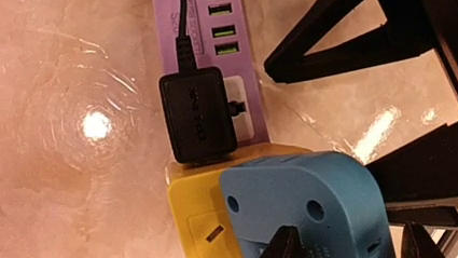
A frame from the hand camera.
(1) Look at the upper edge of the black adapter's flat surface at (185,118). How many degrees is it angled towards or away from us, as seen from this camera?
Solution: 0°
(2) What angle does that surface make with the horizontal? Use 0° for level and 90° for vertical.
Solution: 3°
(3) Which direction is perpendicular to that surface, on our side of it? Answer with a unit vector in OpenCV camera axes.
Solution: x=0.15, y=0.03, z=-0.99
